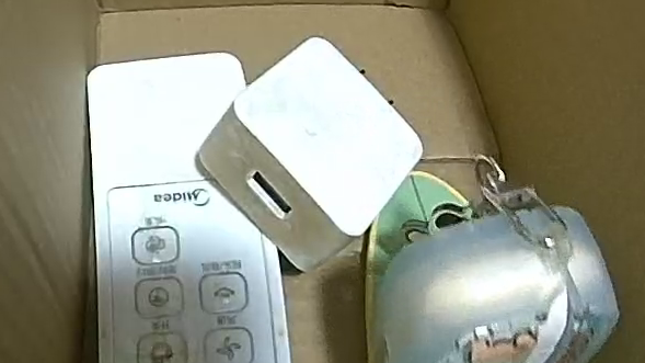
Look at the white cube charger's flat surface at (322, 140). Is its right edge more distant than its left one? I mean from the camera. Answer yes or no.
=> Yes
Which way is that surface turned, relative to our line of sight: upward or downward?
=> Up
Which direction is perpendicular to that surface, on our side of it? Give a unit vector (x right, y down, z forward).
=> x=0.48, y=-0.48, z=-0.74
